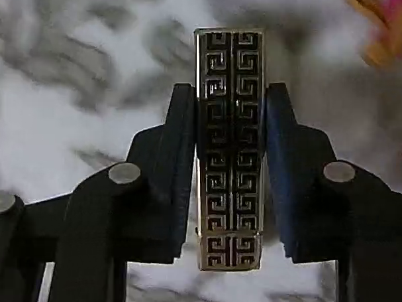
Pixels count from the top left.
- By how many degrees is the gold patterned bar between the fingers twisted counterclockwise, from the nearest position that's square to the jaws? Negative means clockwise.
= 2
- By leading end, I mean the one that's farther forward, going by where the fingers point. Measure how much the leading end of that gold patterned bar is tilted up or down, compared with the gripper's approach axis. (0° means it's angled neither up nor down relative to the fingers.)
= Up by 75°
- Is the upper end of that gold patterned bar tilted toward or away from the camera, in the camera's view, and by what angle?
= Toward the camera by 25°
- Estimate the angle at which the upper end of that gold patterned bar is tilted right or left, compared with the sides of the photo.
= Left by 1°
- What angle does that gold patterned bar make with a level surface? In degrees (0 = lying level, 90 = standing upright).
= 13°
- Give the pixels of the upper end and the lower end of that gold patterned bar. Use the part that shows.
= <227, 29> and <233, 270>
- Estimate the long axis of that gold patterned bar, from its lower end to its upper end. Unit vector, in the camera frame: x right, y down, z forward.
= x=-0.04, y=-0.92, z=-0.39
